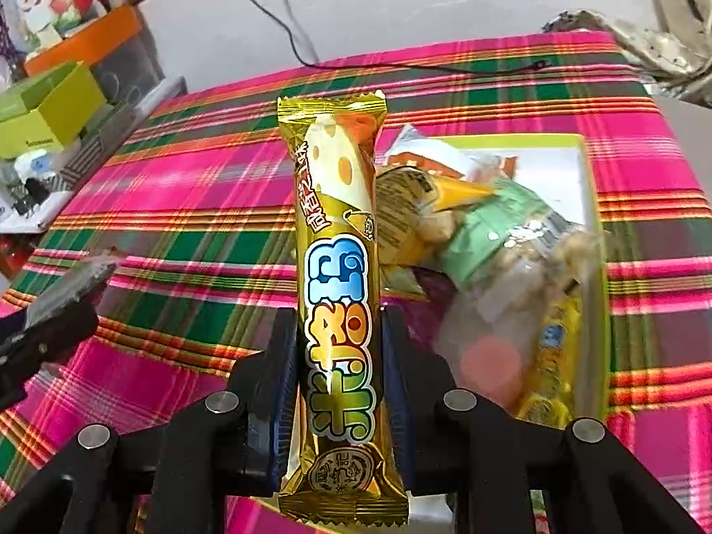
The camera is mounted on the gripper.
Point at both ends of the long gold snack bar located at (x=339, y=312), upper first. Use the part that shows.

(x=331, y=94) and (x=348, y=527)

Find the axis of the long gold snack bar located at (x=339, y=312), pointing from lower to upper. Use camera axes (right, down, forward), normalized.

x=-0.05, y=-0.98, z=0.19

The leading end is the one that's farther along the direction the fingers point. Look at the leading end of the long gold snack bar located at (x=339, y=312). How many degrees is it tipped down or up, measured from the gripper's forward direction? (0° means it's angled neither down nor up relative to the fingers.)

up by 57°

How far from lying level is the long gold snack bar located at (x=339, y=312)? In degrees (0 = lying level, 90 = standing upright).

30°

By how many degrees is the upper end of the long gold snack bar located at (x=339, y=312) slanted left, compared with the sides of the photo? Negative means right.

2

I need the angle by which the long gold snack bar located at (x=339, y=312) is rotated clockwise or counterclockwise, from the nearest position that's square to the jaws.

counterclockwise by 3°

